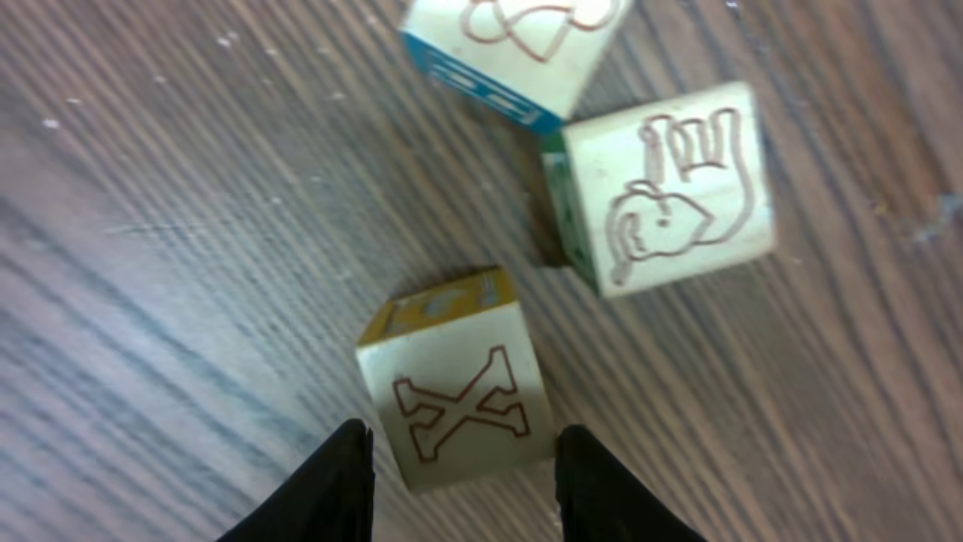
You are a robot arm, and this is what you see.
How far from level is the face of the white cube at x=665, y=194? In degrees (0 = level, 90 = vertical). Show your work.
Normal (right, down, forward): x=0.03, y=0.18, z=-0.98
Up: x=0.03, y=0.20, z=-0.98
Result: 1 degree
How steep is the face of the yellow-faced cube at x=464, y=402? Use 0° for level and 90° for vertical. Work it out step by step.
Normal (right, down, forward): x=-0.01, y=0.12, z=-0.99
Up: x=0.03, y=0.20, z=-0.98
Result: 5 degrees
